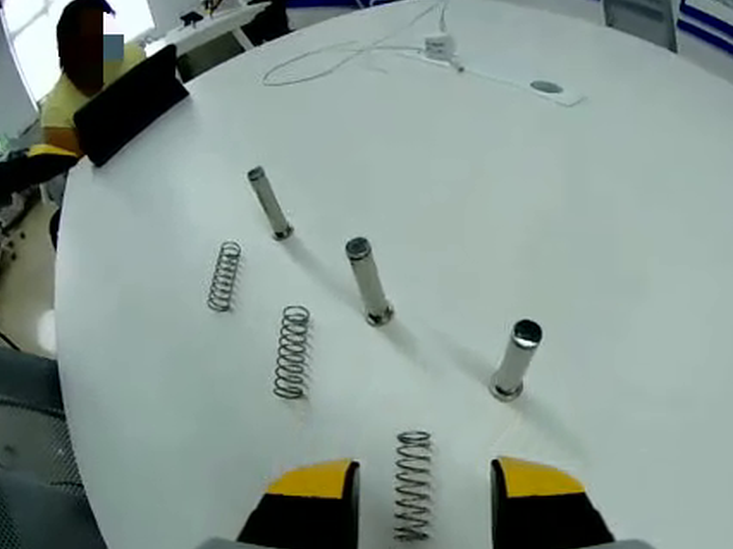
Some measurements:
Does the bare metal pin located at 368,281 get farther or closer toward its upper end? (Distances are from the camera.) Closer.
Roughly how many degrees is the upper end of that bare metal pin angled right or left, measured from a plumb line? Left by 1 degree.
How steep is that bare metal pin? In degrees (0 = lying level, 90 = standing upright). 89 degrees.
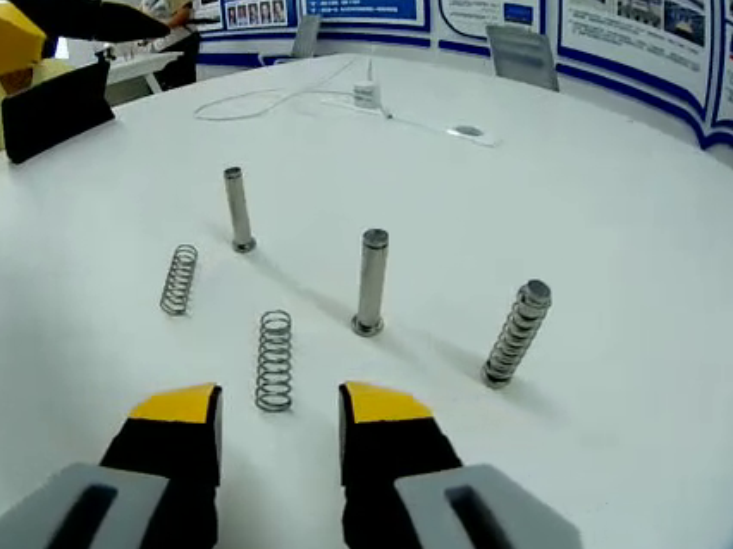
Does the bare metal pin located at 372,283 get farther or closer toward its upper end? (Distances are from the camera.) Closer.
